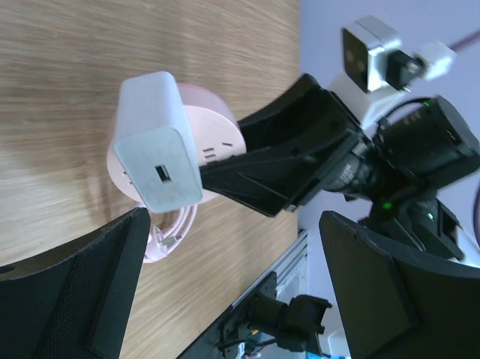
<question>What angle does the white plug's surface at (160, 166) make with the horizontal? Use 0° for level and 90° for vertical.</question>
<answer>51°</answer>
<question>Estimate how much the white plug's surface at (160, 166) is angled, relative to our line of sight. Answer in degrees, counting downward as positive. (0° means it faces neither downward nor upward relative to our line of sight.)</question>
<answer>39</answer>
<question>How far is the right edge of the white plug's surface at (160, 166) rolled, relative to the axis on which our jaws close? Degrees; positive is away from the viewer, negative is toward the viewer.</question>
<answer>12</answer>
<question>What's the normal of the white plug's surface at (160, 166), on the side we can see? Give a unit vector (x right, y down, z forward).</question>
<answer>[0.22, 0.66, -0.72]</answer>
